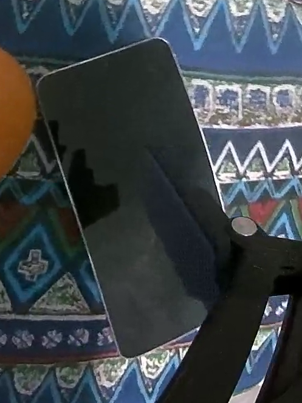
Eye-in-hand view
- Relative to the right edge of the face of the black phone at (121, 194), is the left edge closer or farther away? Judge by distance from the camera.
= Closer
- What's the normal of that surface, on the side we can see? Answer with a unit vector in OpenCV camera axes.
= x=0.37, y=0.13, z=-0.92
